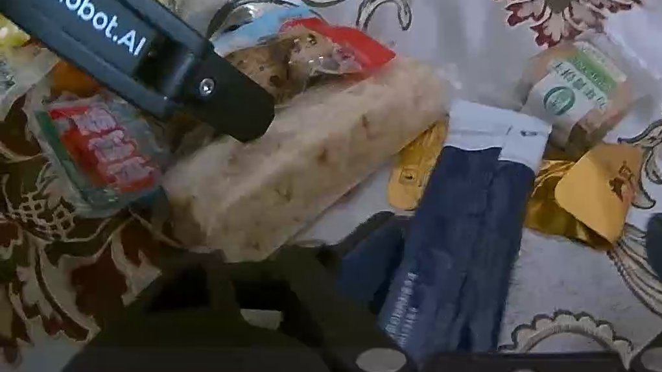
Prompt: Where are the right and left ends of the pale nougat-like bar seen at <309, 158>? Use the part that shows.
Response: <441, 75> and <183, 245>

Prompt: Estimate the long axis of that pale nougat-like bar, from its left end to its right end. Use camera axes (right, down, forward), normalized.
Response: x=0.70, y=-0.51, z=0.50

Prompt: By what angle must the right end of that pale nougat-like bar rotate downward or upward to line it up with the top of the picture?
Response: Turn it 33° downward.

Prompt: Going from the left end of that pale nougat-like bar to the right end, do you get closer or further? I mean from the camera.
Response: Further.

